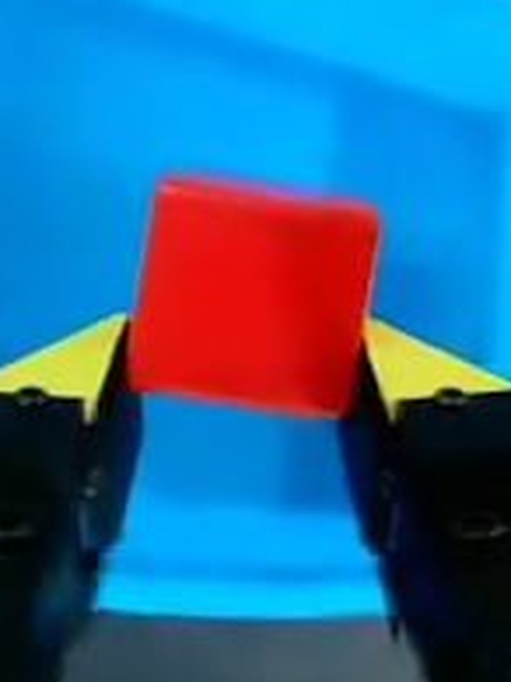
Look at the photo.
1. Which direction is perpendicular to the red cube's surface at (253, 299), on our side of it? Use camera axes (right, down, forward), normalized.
(0.05, 0.24, -0.97)
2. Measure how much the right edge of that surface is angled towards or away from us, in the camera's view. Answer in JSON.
{"direction": "away", "degrees": 3}
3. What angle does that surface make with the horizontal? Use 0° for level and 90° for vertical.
24°
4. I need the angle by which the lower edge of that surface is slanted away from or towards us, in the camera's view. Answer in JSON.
{"direction": "away", "degrees": 11}
